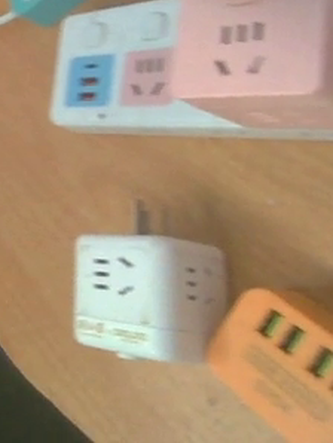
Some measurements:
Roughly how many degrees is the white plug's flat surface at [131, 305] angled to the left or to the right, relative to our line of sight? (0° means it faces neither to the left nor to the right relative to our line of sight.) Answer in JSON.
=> {"direction": "left", "degrees": 35}
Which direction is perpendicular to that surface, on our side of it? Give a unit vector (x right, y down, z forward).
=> (-0.53, -0.12, -0.84)
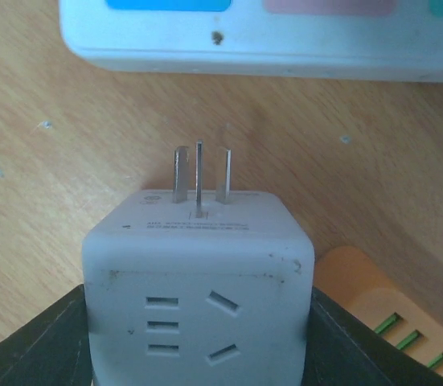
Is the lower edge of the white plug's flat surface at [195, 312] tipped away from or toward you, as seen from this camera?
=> away
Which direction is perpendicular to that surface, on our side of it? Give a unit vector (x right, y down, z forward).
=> (0.03, 0.23, -0.97)
